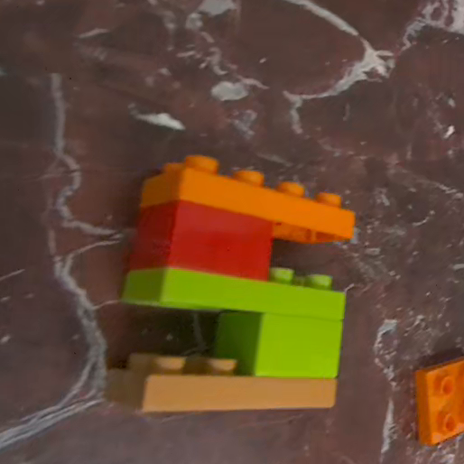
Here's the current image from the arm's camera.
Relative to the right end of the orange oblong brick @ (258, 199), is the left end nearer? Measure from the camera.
Yes
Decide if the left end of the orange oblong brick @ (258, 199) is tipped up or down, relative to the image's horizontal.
Up
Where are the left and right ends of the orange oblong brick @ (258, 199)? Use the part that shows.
(149, 165) and (354, 229)
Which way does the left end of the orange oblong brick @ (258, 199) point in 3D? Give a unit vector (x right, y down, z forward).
(-0.87, -0.24, -0.43)
